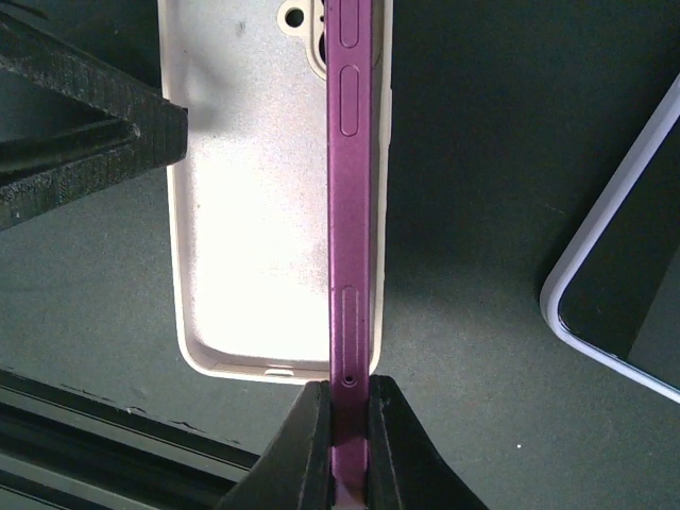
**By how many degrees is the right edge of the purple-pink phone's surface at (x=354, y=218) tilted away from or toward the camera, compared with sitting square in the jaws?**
0 deg.

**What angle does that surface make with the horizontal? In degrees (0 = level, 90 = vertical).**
9 deg.

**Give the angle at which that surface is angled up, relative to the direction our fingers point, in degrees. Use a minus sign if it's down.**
21

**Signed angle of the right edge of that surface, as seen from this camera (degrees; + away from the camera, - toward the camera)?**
2

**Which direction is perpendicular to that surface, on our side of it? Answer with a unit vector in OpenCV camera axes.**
(-0.01, 0.09, -1.00)

